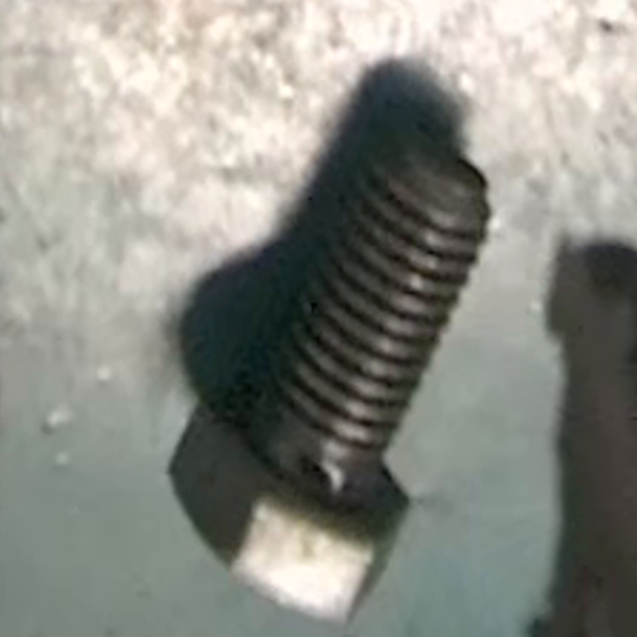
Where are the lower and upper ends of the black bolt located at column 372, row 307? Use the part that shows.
column 293, row 481 and column 447, row 144
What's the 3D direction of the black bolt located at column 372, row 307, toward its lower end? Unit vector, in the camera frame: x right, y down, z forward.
[-0.45, 0.82, 0.35]
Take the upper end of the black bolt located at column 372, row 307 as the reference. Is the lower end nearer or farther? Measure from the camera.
farther
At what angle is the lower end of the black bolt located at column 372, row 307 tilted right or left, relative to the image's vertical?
25 degrees left
